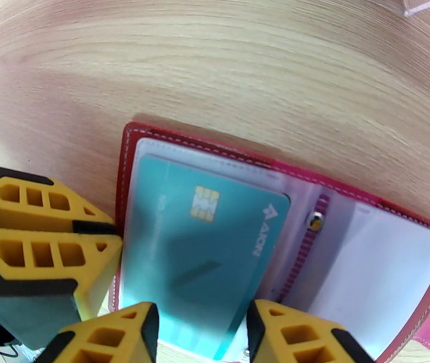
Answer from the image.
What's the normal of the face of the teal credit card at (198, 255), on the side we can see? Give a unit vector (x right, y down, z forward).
x=-0.24, y=0.15, z=-0.96
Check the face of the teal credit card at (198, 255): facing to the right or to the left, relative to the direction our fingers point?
Left
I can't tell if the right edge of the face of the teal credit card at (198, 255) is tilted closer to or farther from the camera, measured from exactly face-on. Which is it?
Closer
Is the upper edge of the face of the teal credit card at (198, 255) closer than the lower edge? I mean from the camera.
Yes
